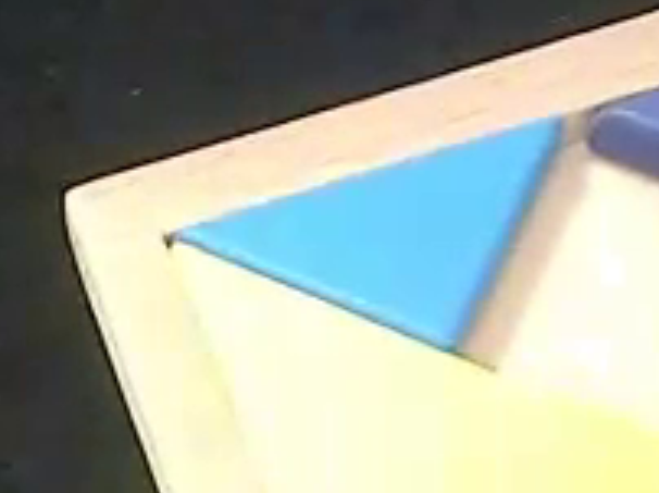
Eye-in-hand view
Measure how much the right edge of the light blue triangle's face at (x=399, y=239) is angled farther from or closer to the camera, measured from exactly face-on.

Farther from the camera by 12 degrees.

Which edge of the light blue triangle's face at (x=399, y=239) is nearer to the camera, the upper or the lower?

The lower edge.

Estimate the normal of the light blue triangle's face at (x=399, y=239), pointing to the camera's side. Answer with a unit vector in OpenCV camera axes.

(0.13, -0.53, -0.84)

